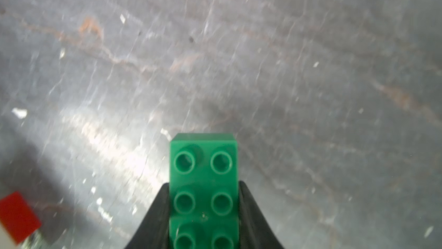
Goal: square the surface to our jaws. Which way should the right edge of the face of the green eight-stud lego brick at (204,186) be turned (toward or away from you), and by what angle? turn it 3° away from me
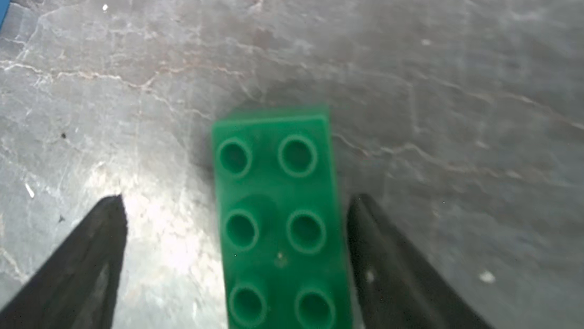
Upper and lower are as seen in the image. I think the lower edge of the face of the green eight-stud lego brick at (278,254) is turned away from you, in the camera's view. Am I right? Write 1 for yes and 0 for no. 1
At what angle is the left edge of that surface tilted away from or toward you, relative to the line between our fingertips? 11° away from me
